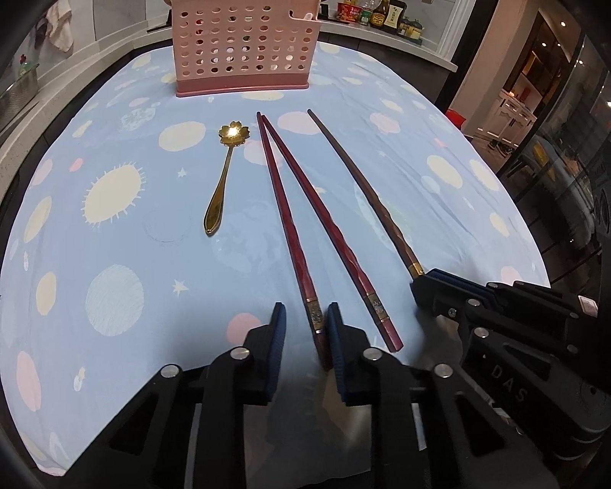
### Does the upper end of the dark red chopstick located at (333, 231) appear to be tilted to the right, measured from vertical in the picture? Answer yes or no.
no

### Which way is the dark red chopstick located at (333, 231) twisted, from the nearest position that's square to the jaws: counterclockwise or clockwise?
CCW

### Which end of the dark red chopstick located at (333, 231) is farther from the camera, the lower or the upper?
upper

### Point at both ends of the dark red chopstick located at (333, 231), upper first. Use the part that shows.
(262, 115) and (397, 351)

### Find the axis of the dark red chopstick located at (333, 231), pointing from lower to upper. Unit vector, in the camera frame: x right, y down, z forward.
[-0.41, -0.82, 0.40]

